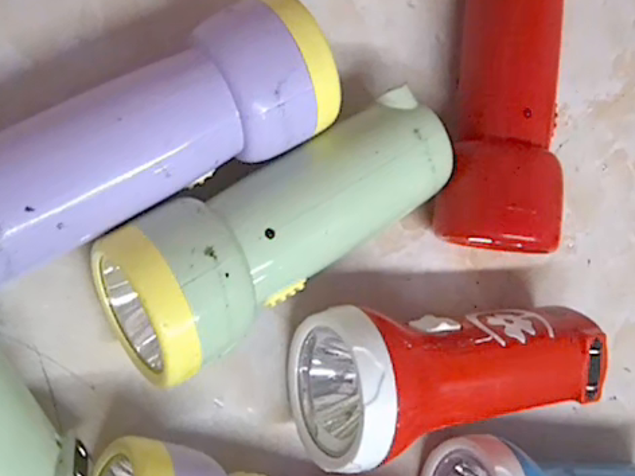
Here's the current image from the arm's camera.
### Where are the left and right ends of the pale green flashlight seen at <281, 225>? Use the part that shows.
<116, 333> and <440, 121>

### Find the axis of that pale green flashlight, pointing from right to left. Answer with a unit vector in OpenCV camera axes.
[-0.73, 0.47, -0.49]

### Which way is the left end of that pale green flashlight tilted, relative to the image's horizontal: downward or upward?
Downward

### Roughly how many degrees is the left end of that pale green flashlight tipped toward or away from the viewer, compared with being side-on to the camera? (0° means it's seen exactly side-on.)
29 degrees toward the viewer

